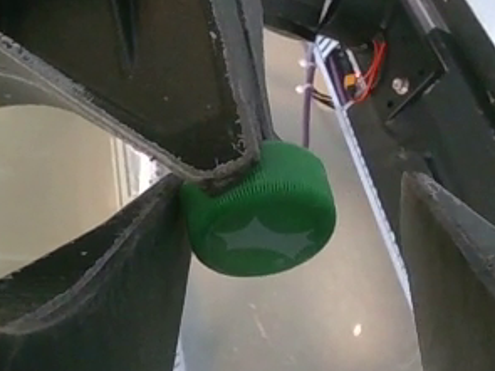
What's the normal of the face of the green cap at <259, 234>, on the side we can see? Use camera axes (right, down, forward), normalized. (0.07, 0.68, -0.73)
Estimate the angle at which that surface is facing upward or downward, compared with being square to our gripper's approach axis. Upward by 14 degrees
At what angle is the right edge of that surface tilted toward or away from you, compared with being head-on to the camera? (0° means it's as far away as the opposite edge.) Away from me by 7 degrees
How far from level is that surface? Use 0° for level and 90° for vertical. 77 degrees
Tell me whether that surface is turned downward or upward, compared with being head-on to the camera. Downward
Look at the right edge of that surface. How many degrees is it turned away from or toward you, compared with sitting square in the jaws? Away from me by 8 degrees
